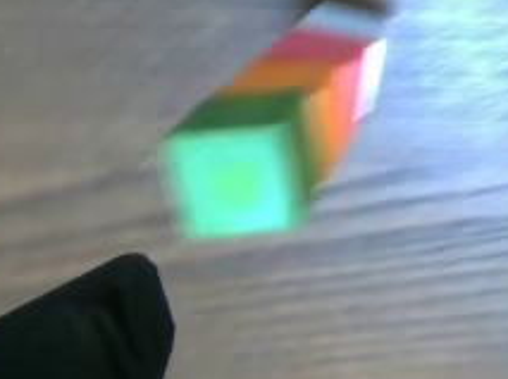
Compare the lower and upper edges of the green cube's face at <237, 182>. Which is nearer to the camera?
upper

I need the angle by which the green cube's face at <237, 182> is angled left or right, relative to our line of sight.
20 degrees left

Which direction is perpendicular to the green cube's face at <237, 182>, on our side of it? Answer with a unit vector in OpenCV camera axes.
(-0.30, 0.36, -0.88)

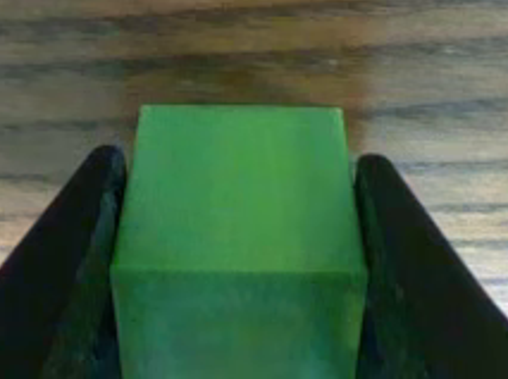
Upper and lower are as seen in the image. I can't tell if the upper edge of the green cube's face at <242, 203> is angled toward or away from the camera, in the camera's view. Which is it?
away

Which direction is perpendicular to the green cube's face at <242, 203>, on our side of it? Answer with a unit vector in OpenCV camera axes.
(0.03, -0.64, -0.77)

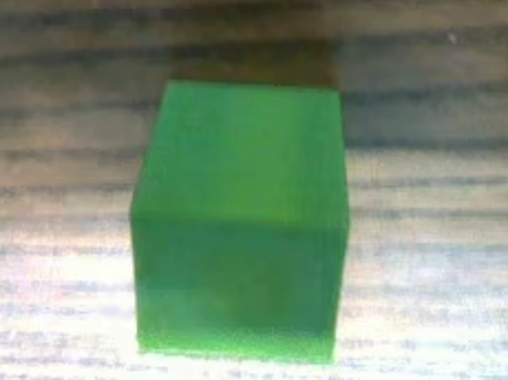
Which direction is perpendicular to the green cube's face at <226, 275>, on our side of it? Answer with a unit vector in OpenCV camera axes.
(-0.07, 0.59, -0.80)

